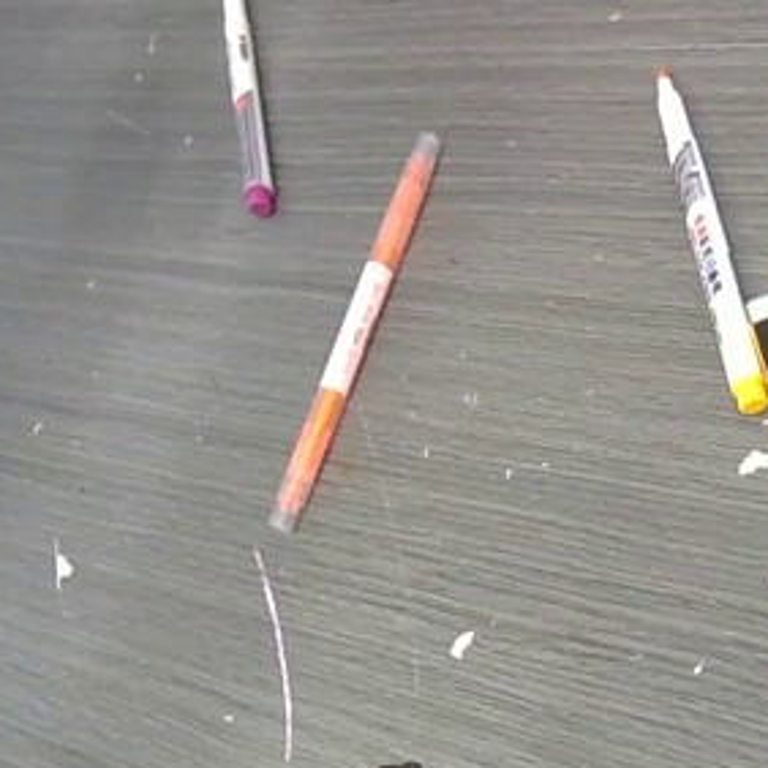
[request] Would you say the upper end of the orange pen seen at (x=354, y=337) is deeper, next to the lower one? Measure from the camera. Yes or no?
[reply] yes
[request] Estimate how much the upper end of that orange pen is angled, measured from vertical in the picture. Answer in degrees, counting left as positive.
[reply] -21
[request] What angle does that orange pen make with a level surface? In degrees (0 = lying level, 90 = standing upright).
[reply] 0°
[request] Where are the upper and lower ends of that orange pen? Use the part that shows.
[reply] (x=433, y=134) and (x=280, y=530)
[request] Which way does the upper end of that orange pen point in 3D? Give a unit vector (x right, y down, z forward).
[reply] [0.36, -0.90, 0.26]
